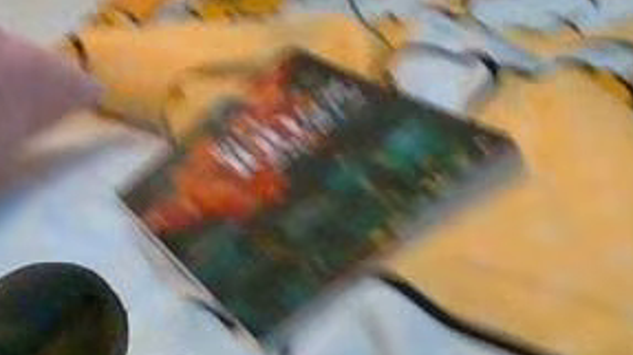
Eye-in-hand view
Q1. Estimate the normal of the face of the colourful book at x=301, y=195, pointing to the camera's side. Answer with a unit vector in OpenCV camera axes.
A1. (-0.45, -0.74, -0.50)

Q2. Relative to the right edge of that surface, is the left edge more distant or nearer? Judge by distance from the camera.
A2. More distant

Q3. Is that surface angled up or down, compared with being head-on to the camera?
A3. Up

